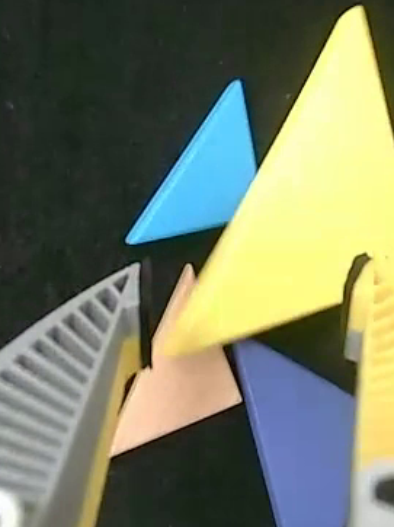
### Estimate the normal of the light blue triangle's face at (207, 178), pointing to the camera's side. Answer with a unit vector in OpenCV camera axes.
x=0.19, y=0.04, z=-0.98

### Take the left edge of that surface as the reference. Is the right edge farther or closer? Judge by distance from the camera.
Farther

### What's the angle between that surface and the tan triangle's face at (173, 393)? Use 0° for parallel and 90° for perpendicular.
2 degrees

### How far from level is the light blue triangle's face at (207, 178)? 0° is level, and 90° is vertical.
4 degrees

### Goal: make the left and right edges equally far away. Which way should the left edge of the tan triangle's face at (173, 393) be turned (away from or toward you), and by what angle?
Turn it 7 degrees away from me

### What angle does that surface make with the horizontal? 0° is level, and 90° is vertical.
2 degrees

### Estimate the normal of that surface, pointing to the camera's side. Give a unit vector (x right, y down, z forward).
x=0.16, y=0.06, z=-0.99

